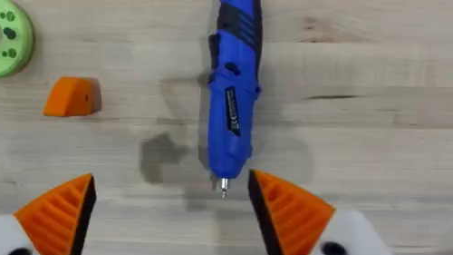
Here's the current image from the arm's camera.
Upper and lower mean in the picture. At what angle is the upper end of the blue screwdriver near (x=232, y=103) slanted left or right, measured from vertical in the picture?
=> 5 degrees right
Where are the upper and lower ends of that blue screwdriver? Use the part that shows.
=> (x=241, y=0) and (x=223, y=197)
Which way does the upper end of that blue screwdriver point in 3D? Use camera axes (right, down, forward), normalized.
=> x=0.08, y=-1.00, z=-0.01
